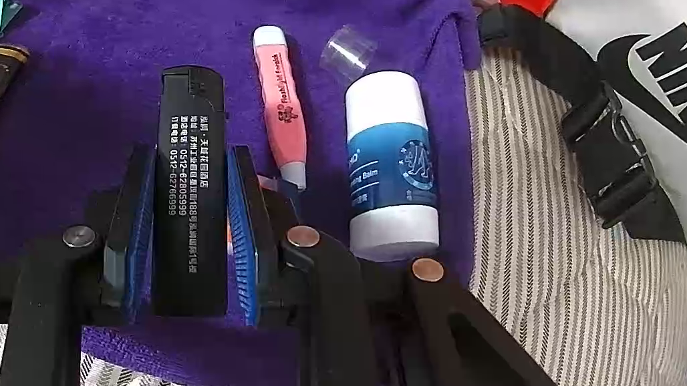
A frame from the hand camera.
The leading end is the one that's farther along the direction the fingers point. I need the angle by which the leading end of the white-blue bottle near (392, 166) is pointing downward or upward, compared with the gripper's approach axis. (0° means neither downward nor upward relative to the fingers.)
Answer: up by 37 deg
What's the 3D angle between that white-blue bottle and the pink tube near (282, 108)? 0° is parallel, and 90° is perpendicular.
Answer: 12 deg
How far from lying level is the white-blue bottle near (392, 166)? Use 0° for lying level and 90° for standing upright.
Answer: 0 deg
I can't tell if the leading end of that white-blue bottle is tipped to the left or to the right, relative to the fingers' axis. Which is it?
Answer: right
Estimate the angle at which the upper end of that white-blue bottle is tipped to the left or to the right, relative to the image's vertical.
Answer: left by 3 deg
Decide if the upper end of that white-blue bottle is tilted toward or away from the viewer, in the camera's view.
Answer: away
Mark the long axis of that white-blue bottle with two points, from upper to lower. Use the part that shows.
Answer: (383, 71) and (393, 260)
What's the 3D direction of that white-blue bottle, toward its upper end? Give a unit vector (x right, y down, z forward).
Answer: (-0.01, -0.94, 0.33)
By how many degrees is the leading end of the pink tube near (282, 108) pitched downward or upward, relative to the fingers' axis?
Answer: up by 36 deg
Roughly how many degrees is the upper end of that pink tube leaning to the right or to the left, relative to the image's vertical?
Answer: left by 11 deg
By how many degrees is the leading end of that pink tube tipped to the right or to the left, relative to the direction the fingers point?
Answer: left by 3 deg
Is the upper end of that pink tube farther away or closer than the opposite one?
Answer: farther away
